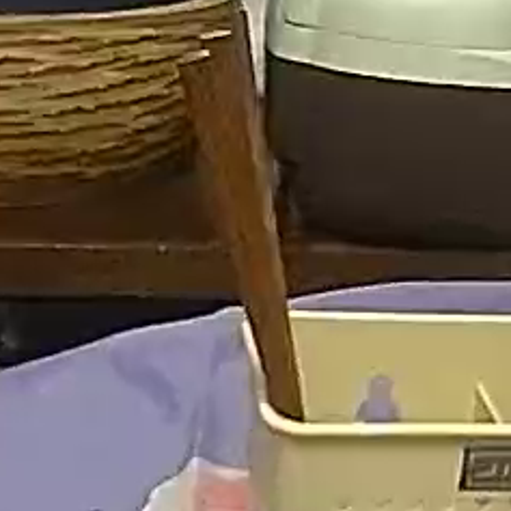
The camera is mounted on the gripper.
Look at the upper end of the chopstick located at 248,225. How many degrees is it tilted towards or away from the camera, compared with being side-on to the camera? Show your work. Ends: upper 209,28; lower 291,422
Axis, lower to upper (right, down, forward): (-0.18, -0.87, -0.46)
Result: 27° towards
